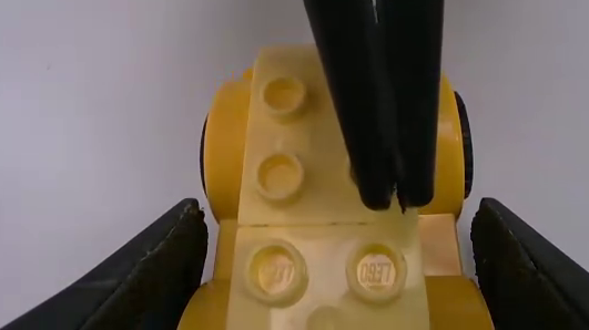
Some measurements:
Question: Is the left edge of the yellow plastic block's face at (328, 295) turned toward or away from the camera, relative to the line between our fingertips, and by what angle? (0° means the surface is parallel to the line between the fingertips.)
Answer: 3° away

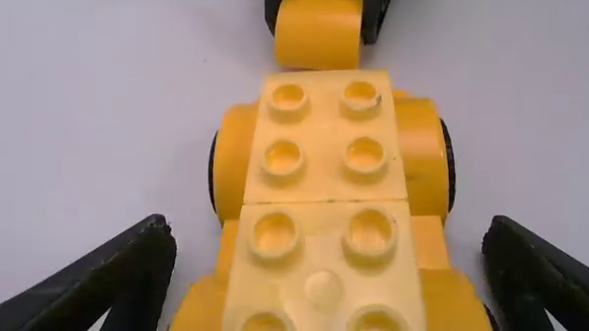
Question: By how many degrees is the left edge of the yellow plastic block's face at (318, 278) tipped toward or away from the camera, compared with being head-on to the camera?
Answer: 3° away

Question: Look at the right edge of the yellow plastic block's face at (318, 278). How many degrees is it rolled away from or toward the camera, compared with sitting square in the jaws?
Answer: 2° toward

